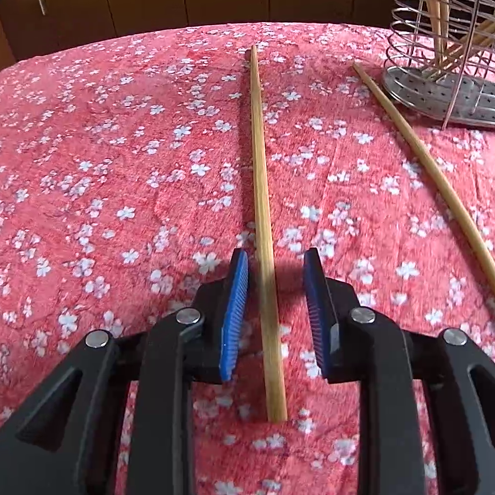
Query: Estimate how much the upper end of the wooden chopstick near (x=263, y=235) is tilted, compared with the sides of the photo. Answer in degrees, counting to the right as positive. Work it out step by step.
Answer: Ends: upper (x=253, y=45); lower (x=278, y=422)
Result: -4
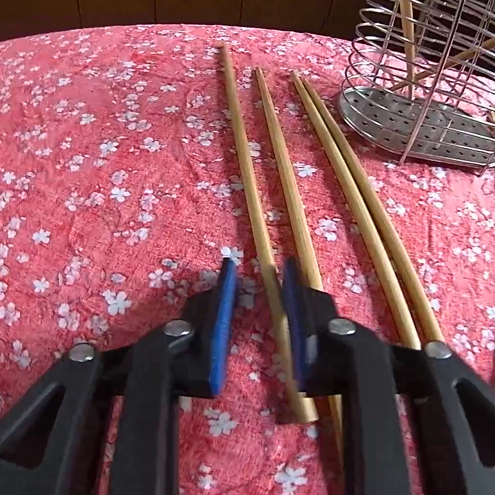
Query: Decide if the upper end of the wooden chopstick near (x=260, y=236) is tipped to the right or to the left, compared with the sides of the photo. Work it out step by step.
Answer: Ends: upper (x=222, y=45); lower (x=301, y=424)
Result: Left.
